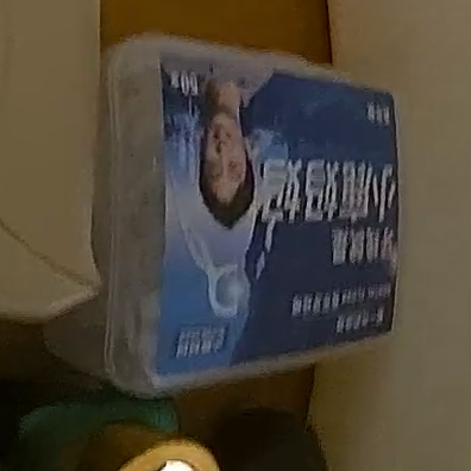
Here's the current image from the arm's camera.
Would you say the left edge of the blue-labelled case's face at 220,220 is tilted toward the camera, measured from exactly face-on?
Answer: yep
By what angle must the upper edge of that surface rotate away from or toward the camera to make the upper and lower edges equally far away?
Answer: turn it 1 degree away from the camera
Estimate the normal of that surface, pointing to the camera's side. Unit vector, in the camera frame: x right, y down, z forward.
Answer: x=0.71, y=0.03, z=-0.70
